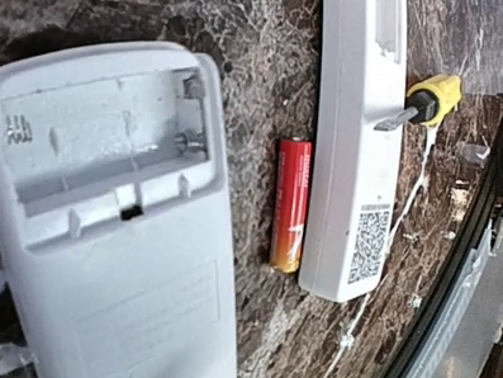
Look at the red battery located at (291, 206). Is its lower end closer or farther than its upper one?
Farther.
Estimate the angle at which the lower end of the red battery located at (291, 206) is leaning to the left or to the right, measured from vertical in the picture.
Left by 6°.
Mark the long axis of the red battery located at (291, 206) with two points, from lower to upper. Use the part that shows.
(282, 273) and (297, 140)
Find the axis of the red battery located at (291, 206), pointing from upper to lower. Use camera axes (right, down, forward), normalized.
[-0.09, 0.99, 0.13]
